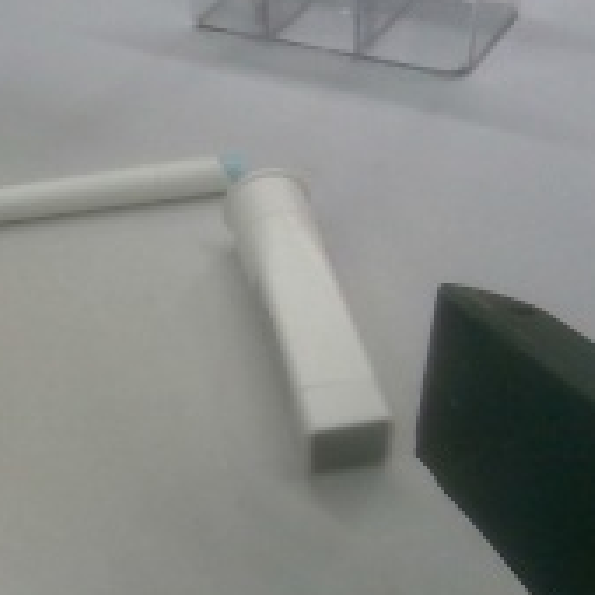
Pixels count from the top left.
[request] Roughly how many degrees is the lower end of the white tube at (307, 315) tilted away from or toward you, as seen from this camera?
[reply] 41° toward.
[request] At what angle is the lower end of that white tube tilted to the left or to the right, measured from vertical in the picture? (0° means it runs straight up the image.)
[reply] 21° right.
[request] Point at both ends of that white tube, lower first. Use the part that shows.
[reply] (365, 464) and (251, 174)
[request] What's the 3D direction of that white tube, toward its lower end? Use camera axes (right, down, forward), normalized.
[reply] (0.27, 0.71, -0.65)
